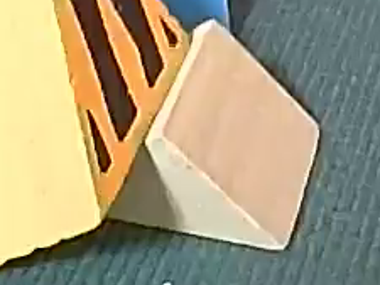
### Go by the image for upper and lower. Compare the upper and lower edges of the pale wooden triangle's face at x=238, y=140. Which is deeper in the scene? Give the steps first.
Normal (right, down, forward): x=0.68, y=-0.37, z=-0.63
Result: Upper.

